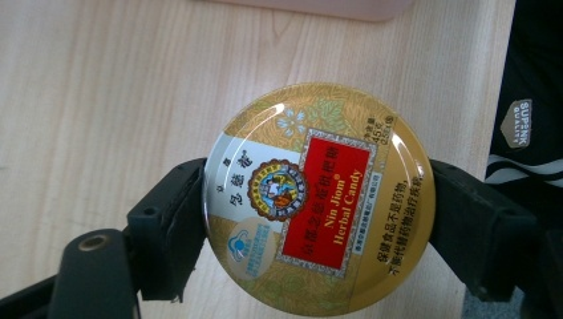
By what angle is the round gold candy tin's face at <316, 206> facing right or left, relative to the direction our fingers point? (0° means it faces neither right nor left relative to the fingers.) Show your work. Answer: Normal (right, down, forward): (-0.07, 0.01, -1.00)
Fingers: (0.00, -0.30, 0.95)
Result: left by 4 deg
